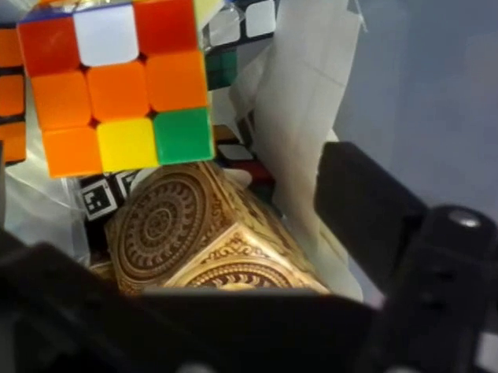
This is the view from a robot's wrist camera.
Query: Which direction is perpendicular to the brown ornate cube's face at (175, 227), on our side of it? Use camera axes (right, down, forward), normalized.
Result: (-0.58, -0.49, -0.65)
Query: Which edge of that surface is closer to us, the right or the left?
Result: The right edge.
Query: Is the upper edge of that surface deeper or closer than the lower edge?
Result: Deeper.
